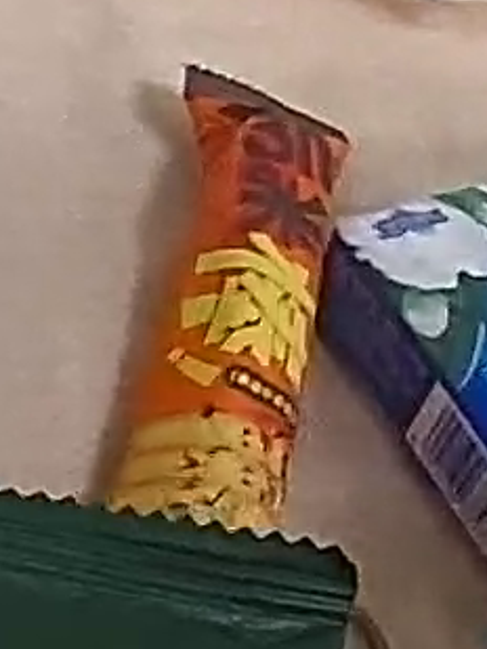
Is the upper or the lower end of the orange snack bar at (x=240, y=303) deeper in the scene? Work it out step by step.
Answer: Ends: lower (x=195, y=524); upper (x=281, y=82)
Axis, upper to lower (right, down, forward): [-0.15, 0.75, -0.65]
Result: Upper
